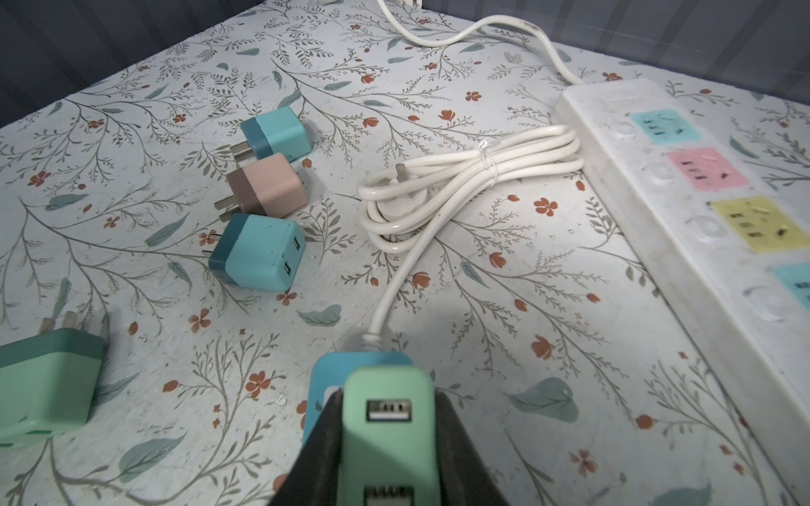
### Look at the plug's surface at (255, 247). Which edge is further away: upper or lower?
Upper

